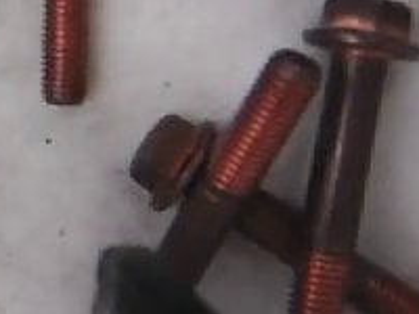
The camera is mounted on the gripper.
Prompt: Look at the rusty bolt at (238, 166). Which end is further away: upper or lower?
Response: lower

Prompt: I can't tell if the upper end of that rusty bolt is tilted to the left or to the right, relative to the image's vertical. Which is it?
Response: right

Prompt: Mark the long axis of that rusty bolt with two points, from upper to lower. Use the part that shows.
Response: (305, 56) and (172, 275)

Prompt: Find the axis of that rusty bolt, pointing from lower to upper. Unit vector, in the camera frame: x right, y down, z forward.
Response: (0.46, -0.78, -0.42)

